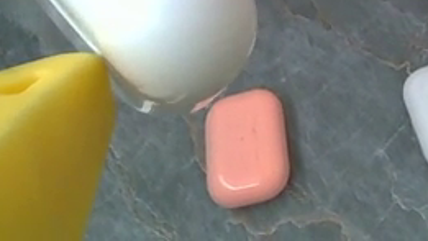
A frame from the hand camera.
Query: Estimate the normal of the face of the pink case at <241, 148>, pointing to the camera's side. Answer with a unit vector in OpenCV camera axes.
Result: (-0.26, -0.35, -0.90)
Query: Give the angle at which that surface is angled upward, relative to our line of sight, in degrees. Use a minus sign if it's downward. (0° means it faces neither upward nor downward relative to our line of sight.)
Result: 18
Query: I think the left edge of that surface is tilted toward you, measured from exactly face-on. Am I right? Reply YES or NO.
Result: NO
